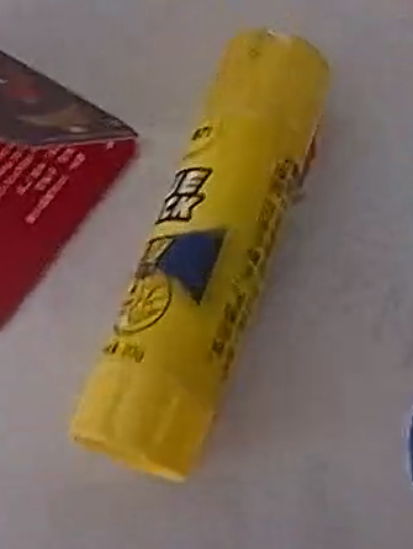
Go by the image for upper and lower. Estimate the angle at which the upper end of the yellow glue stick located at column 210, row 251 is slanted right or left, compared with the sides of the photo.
21 degrees right
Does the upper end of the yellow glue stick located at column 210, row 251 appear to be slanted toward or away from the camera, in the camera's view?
Away
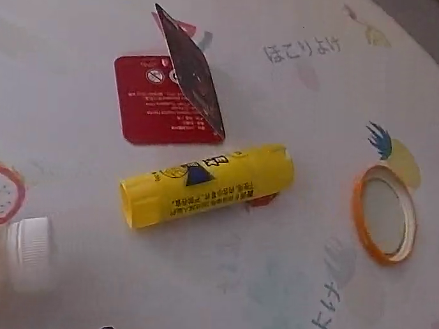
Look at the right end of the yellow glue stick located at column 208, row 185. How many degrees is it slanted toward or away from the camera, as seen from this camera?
21 degrees away
